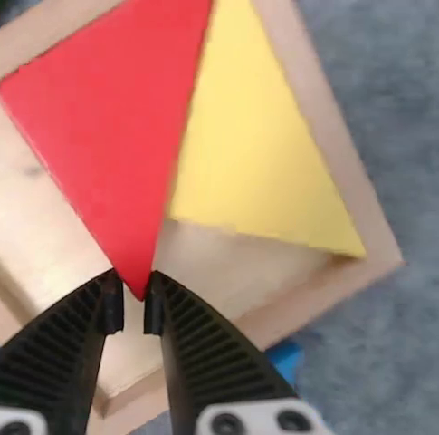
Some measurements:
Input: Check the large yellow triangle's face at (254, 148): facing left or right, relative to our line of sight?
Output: Right
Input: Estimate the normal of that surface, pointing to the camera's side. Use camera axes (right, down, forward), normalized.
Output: (0.30, 0.23, -0.93)
